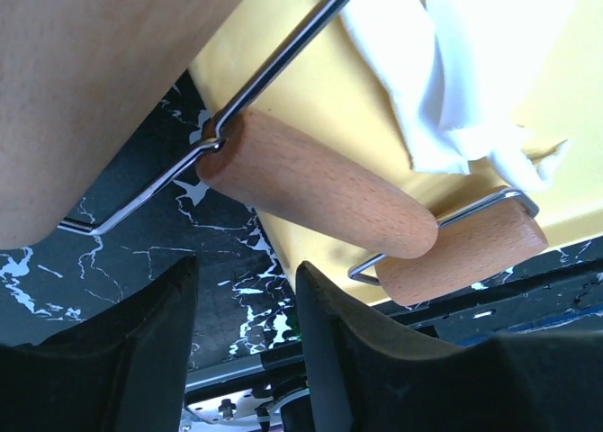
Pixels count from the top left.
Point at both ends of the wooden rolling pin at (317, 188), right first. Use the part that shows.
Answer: (433, 244) and (209, 135)
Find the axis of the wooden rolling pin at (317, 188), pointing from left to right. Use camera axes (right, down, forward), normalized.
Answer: x=0.70, y=0.29, z=0.65
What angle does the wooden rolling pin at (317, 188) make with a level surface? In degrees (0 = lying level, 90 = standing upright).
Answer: 1°
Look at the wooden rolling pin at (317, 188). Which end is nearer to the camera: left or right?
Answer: left
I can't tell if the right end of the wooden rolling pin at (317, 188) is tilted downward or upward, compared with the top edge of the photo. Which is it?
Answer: down
